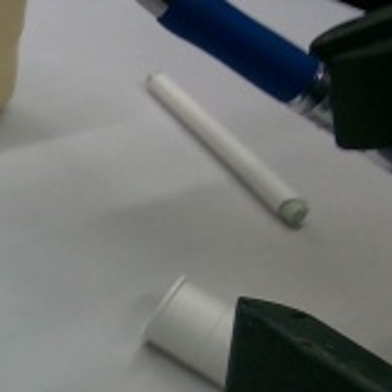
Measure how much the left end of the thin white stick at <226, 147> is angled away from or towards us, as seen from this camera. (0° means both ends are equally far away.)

Away by 42°

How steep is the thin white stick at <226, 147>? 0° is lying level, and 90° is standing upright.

0°

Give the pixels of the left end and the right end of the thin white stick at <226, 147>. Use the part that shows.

<150, 76> and <304, 220>

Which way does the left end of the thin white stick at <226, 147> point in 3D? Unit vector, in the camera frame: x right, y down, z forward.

[-0.51, -0.59, 0.63]

